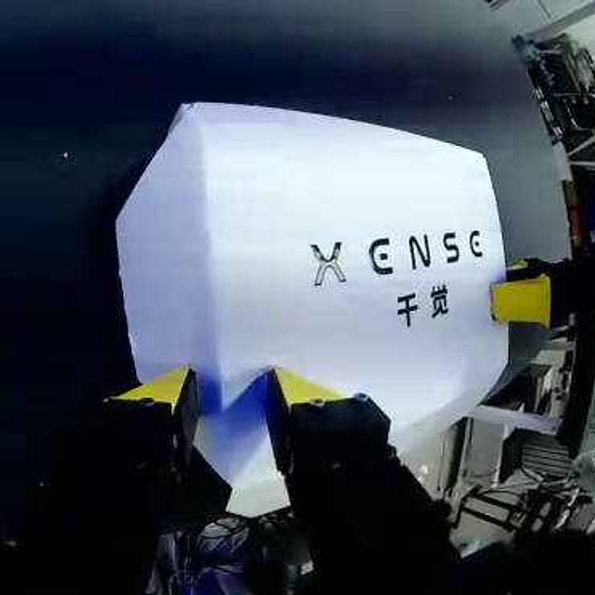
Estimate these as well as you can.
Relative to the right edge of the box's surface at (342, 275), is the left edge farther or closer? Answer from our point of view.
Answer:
Closer
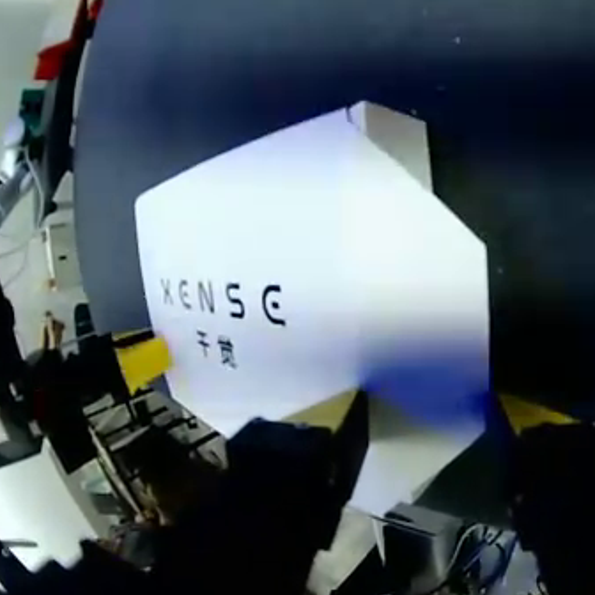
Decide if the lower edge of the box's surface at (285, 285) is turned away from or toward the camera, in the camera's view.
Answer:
Away
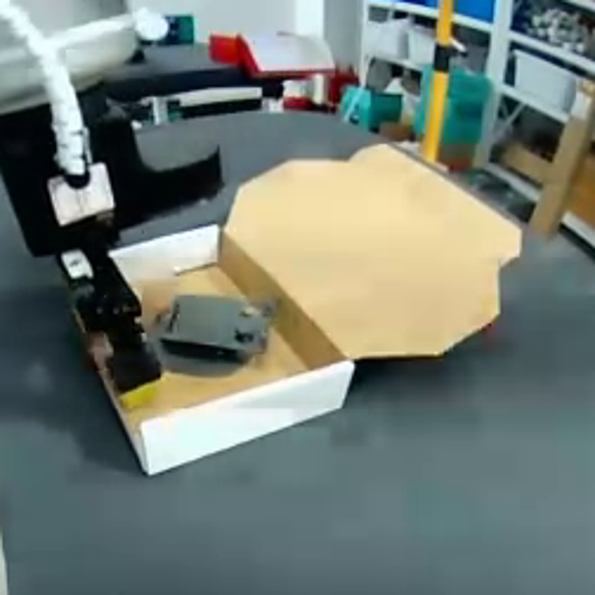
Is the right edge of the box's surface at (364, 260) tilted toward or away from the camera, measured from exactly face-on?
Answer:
Toward
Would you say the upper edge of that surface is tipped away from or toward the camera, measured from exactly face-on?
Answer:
Away
